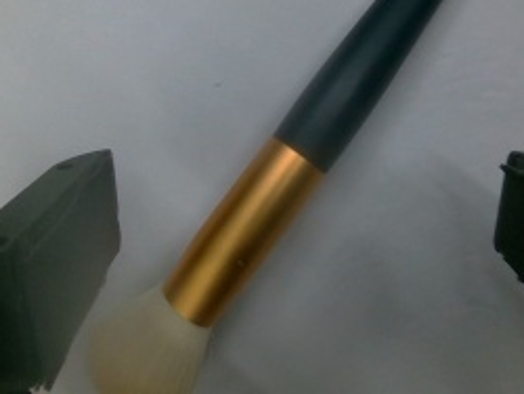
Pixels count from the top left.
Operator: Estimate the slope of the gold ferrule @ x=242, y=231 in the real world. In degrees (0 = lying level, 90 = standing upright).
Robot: 7 degrees
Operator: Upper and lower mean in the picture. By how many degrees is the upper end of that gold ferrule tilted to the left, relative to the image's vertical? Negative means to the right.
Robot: -37
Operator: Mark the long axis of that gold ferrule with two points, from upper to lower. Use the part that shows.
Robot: x=300, y=155 and x=180, y=313
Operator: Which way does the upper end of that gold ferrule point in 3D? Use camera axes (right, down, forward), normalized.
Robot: (0.61, -0.80, -0.03)
